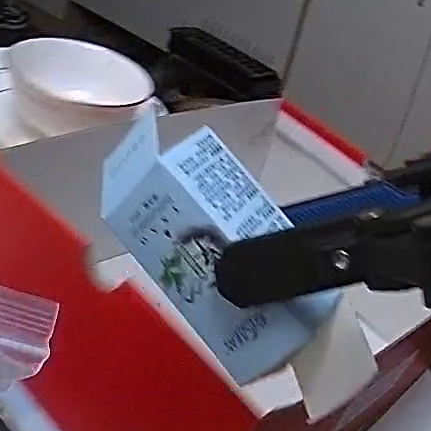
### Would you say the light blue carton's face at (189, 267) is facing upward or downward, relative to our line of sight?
down

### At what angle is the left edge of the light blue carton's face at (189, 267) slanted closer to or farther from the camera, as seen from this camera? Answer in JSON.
{"direction": "farther", "degrees": 21}

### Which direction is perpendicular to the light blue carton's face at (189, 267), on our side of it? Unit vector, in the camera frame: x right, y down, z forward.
x=-0.30, y=0.22, z=-0.93

